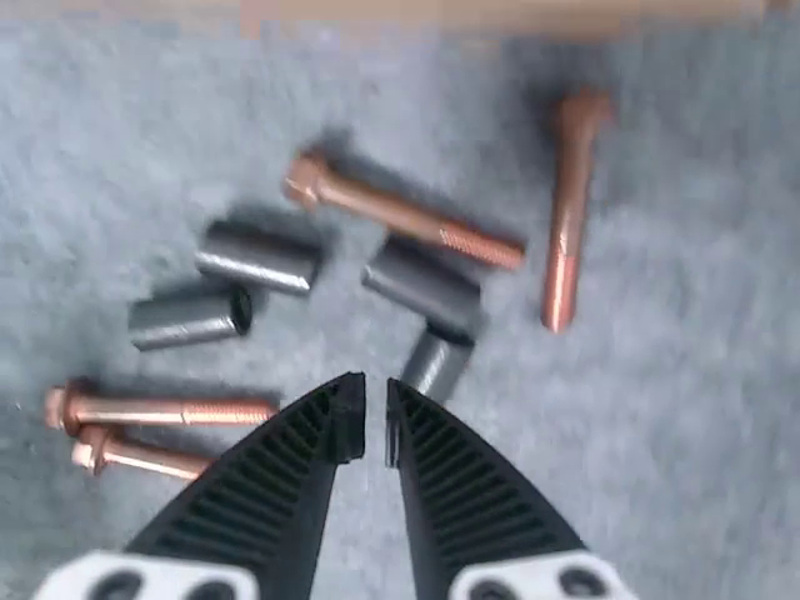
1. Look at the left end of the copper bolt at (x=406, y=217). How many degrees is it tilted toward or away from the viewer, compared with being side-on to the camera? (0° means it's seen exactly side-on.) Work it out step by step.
Ends: left (x=287, y=171); right (x=522, y=261)
Axis, right to left (right, down, forward): (-0.93, -0.33, -0.17)
Result: Toward by 8 deg
